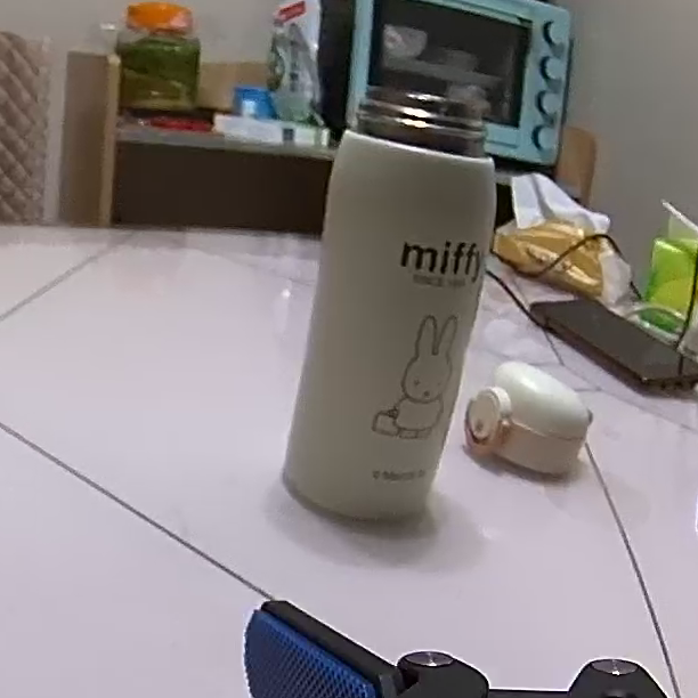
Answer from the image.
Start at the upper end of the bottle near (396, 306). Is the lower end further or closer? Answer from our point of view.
further

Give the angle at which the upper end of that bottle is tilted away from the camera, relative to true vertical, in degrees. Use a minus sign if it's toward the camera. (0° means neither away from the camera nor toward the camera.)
2

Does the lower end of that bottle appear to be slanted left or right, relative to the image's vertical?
left

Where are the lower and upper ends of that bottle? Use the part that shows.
(351, 517) and (424, 92)

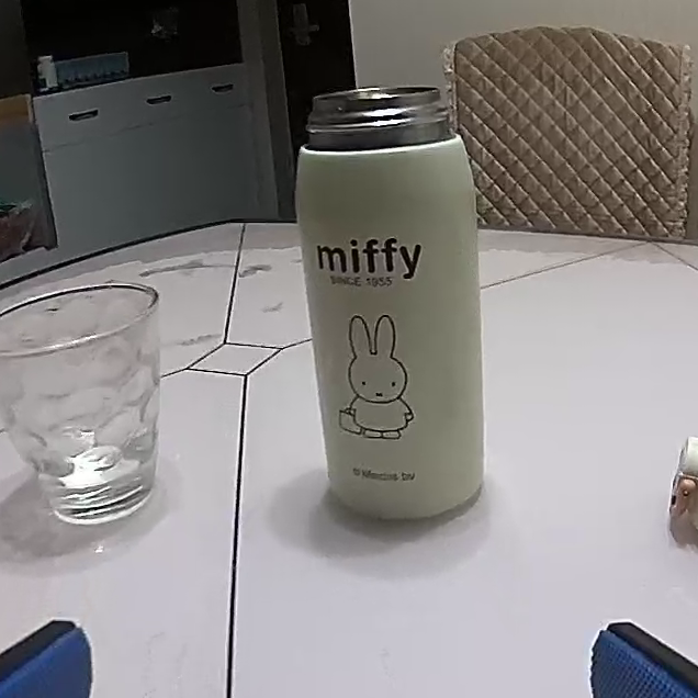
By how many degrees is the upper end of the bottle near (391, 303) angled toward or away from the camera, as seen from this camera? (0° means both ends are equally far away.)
toward the camera by 19 degrees

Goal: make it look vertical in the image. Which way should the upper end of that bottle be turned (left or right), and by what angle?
turn it right by 5 degrees

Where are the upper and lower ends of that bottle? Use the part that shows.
(372, 88) and (408, 518)

